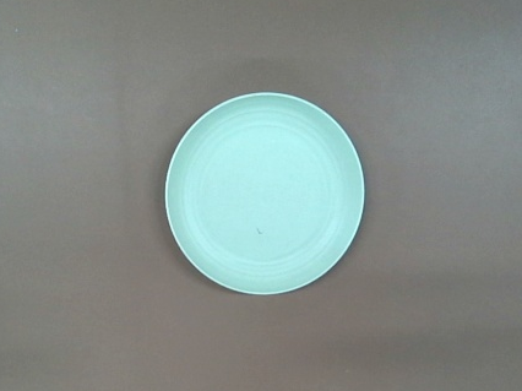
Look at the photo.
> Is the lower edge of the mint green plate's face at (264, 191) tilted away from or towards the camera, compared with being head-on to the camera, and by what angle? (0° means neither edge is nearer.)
2 degrees away
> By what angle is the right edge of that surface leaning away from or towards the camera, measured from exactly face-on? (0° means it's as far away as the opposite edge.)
4 degrees away
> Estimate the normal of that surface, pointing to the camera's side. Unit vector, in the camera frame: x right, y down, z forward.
(0.07, 0.04, -1.00)
